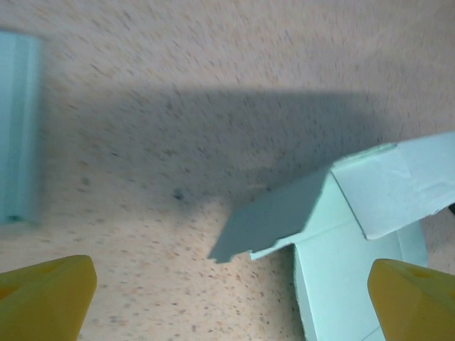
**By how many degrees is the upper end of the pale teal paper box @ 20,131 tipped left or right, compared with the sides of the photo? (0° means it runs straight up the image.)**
1° right

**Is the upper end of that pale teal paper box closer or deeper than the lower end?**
Deeper

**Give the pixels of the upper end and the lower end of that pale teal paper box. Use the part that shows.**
21,34 and 18,223

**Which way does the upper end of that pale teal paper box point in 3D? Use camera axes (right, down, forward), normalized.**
[-0.08, -0.99, 0.12]

